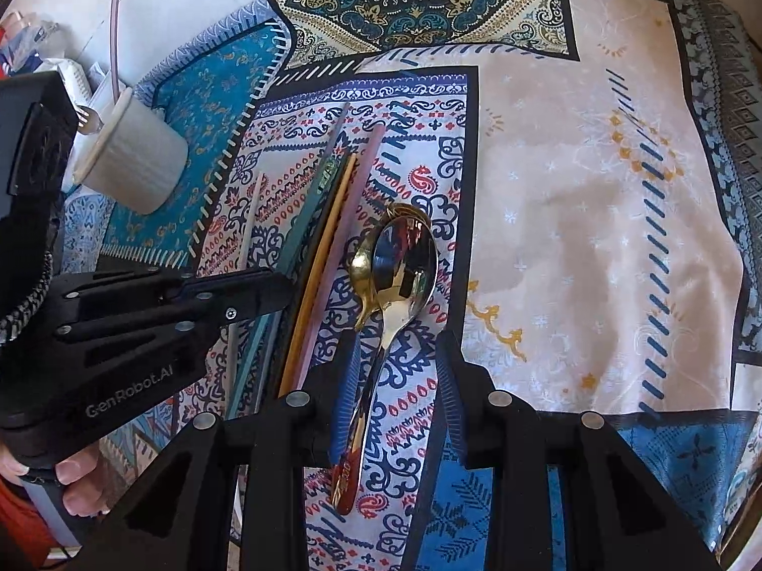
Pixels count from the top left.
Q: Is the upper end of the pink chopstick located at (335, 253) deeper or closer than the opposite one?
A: Deeper
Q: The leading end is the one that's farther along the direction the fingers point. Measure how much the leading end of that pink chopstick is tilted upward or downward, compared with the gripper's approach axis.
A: Upward by 62 degrees
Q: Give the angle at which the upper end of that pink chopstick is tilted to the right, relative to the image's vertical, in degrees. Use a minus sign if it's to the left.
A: 17
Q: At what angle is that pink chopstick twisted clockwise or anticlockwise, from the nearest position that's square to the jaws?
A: Clockwise by 16 degrees
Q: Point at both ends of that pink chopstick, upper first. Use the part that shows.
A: (381, 122) and (297, 388)
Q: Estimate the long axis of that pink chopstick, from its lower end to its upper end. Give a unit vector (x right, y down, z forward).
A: x=0.26, y=-0.95, z=0.15
